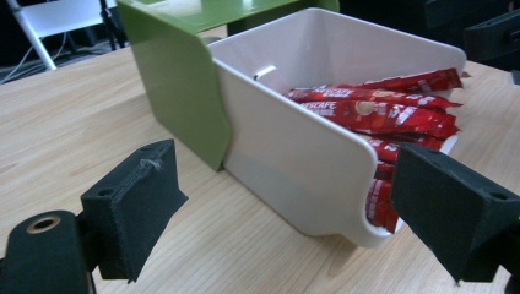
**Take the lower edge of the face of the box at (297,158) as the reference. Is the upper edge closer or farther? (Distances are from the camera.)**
closer

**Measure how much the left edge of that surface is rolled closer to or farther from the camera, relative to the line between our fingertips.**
44 degrees farther

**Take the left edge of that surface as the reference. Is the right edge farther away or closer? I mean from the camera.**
closer

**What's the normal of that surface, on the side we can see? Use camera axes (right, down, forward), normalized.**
[-0.70, 0.52, -0.49]

